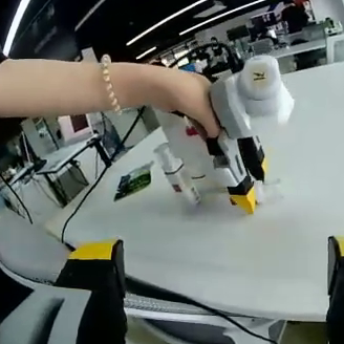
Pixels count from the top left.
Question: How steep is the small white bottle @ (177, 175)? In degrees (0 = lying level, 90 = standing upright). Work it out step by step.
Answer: Ends: upper (159, 146); lower (196, 204)
Axis, lower to upper (right, down, forward): (-0.52, -0.80, -0.30)
Up: (-0.44, -0.81, -0.38)
Result: 84 degrees

